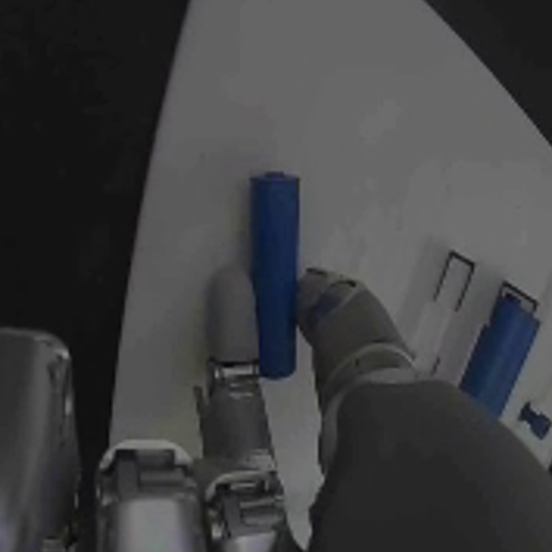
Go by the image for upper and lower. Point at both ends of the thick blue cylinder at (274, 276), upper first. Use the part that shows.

(271, 173) and (278, 378)

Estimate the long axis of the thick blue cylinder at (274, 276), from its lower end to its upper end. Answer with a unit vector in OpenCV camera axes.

[-0.04, -0.92, -0.38]

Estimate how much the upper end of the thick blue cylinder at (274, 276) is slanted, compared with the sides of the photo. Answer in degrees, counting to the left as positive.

2

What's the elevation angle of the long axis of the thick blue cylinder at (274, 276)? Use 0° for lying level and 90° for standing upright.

3 degrees.

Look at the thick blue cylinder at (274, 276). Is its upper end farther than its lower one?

No.

